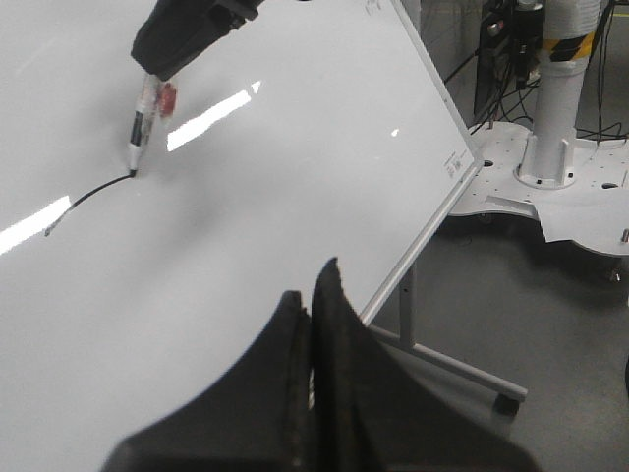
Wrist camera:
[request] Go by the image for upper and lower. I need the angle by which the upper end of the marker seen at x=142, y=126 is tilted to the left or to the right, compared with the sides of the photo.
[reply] 13° to the right
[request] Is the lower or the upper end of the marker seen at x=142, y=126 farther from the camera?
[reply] The lower end
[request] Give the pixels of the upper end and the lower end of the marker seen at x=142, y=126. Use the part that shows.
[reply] x=154, y=75 and x=131, y=176
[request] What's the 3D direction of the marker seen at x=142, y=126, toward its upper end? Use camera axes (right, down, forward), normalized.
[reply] x=0.36, y=-0.80, z=-0.48
